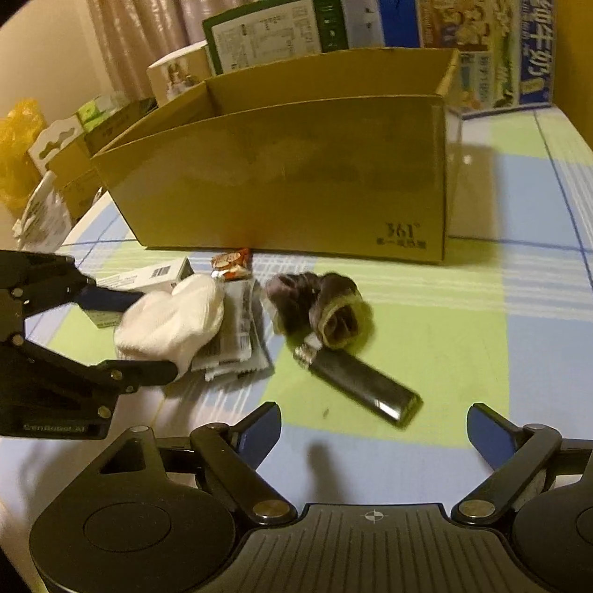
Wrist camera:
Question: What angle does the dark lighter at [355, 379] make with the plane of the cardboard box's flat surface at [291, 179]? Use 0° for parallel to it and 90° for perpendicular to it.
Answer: 21°.

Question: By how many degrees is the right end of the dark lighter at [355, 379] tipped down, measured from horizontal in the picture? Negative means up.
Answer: 30

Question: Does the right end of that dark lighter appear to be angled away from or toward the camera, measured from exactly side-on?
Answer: Toward.

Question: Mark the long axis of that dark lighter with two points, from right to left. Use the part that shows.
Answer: [414, 412] and [297, 345]

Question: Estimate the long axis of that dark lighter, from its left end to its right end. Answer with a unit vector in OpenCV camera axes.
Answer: (0.69, 0.35, -0.63)

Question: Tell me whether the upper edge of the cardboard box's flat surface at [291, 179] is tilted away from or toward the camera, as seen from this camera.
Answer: Toward.

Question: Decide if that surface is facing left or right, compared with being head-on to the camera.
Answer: Left.

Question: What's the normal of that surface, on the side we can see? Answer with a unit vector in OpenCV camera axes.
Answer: (-0.36, 0.76, -0.55)

